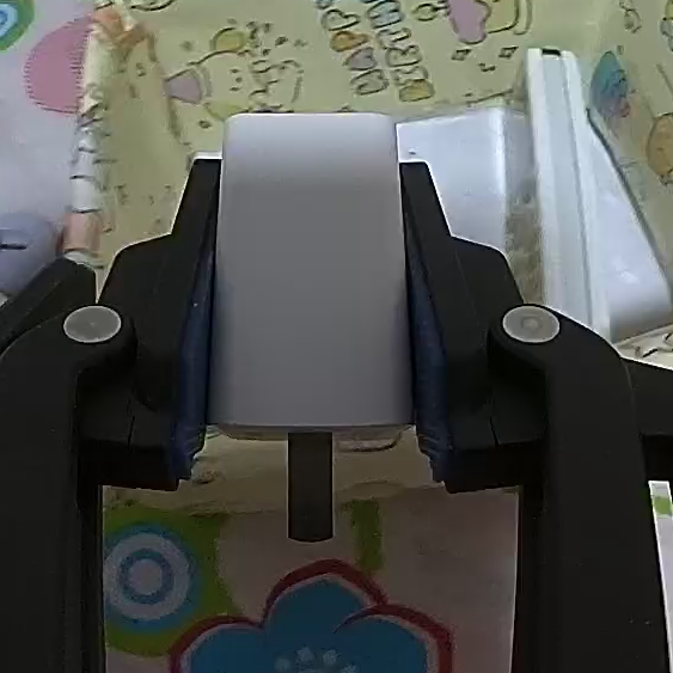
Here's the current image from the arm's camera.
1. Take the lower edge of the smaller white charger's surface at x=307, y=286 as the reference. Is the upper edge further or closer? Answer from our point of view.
Further
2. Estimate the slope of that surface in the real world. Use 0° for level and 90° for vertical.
8 degrees
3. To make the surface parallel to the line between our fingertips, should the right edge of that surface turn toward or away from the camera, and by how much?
Turn it away from the camera by 2 degrees
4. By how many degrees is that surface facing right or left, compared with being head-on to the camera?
Left by 2 degrees
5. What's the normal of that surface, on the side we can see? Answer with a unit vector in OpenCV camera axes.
x=0.00, y=-0.22, z=-0.98
